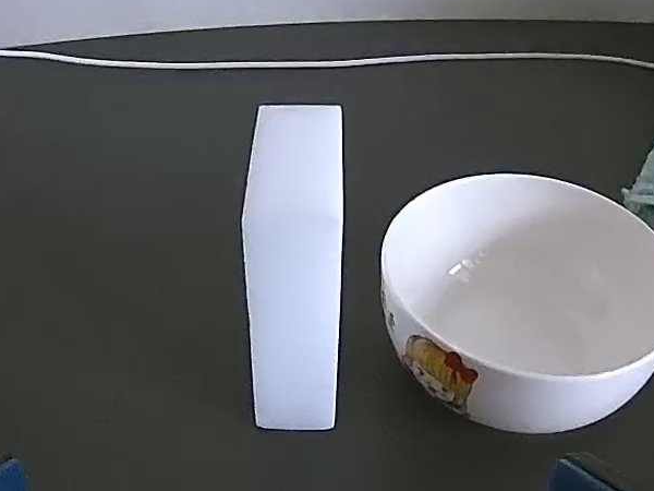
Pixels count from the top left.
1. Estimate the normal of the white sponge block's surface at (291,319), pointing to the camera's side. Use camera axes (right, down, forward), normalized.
(0.02, 0.63, -0.78)
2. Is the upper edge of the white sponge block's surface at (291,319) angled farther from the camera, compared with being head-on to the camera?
No
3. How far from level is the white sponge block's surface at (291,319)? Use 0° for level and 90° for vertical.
89 deg
